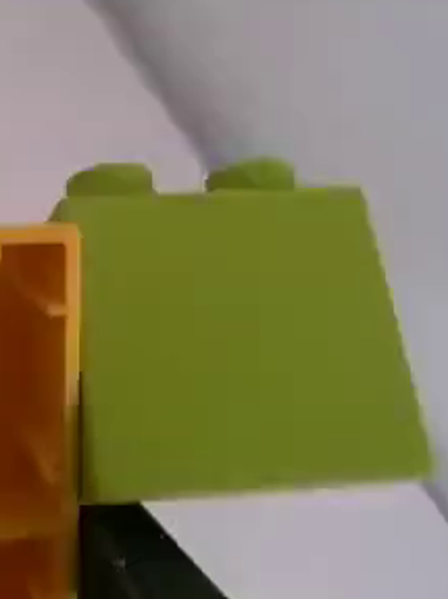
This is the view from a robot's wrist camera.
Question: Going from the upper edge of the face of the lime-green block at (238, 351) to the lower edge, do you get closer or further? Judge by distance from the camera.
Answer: closer

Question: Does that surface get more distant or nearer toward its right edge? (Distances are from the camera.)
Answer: more distant

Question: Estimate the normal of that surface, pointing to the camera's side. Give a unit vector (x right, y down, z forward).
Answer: x=0.34, y=-0.34, z=-0.88

